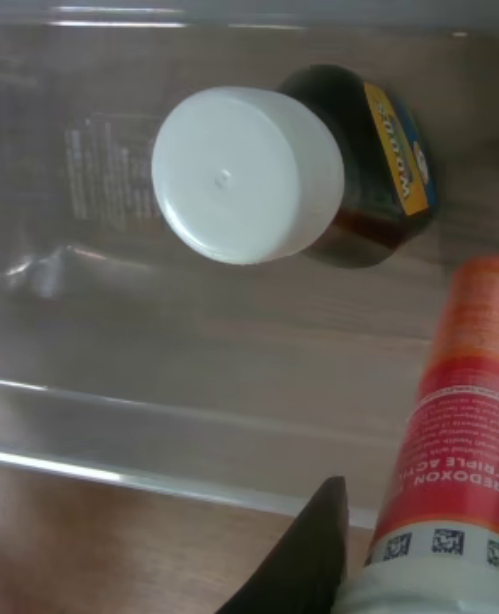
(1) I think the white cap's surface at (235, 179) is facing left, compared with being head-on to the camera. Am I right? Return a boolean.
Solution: true
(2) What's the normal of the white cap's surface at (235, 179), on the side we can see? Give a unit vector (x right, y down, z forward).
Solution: [-0.40, 0.25, -0.88]
